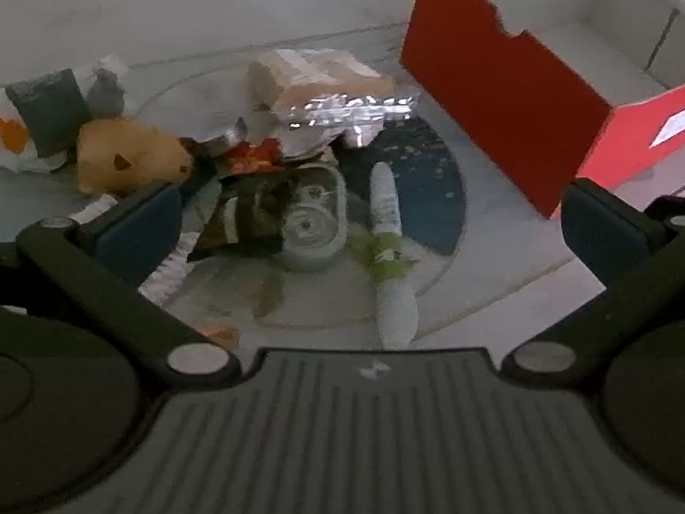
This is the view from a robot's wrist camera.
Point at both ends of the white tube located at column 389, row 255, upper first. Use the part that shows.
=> column 380, row 161 and column 399, row 349
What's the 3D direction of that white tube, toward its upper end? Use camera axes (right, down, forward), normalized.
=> x=-0.04, y=-0.86, z=0.51
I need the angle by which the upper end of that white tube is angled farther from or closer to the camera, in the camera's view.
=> 31 degrees farther
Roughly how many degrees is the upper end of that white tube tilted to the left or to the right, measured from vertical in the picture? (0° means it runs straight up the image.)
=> 6 degrees left
